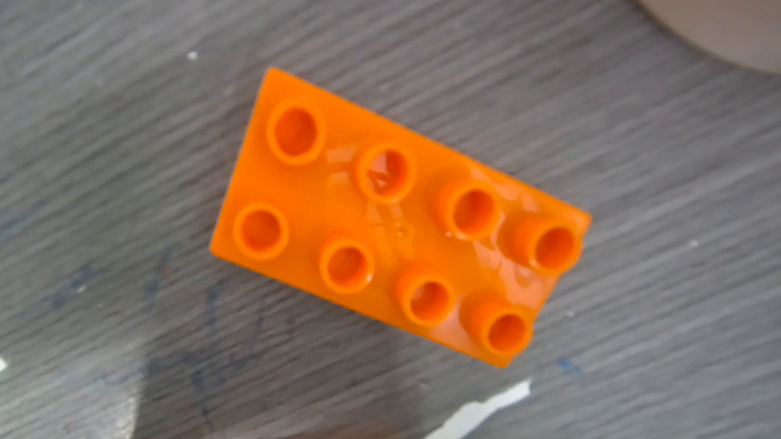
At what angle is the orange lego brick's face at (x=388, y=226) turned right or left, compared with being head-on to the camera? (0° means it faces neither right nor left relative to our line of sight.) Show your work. Normal (right, down, forward): [0.23, 0.14, -0.96]
Result: Right by 13°
